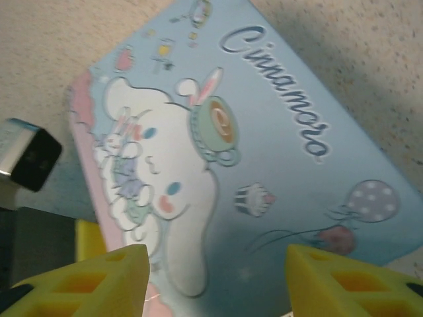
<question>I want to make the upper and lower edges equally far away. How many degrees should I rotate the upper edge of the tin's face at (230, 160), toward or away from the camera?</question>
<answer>turn it toward the camera by 15 degrees</answer>
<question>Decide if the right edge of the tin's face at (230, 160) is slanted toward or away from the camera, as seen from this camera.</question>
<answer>toward</answer>
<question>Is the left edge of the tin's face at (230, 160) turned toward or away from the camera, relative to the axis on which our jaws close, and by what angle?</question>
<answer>away by 20 degrees</answer>
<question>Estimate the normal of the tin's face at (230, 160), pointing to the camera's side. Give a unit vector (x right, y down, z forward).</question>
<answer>x=-0.36, y=-0.25, z=-0.90</answer>
